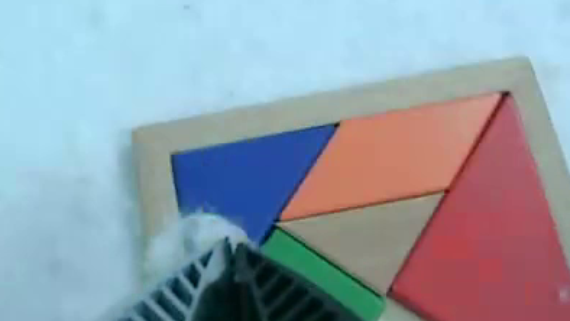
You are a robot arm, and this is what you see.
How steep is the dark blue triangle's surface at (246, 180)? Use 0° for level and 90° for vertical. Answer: 3°
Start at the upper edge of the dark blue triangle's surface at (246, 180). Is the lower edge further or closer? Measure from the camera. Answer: Closer
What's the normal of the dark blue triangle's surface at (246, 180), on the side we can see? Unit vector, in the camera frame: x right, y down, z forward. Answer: [0.04, -0.23, -0.97]
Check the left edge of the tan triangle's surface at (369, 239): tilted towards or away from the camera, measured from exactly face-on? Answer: Towards
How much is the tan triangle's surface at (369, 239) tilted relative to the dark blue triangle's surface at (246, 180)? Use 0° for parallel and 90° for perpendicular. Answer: 7°
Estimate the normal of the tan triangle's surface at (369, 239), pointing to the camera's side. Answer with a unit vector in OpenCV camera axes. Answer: [0.11, -0.13, -0.99]
